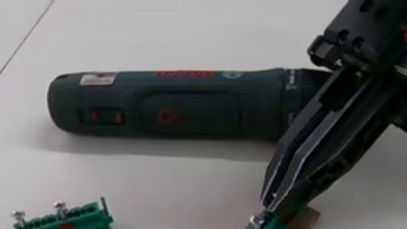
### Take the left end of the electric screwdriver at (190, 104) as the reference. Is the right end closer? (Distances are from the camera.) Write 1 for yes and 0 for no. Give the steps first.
Ends: right (329, 101); left (48, 107)
Axis, left to right (right, down, forward): [0.98, -0.02, -0.22]
Result: 1

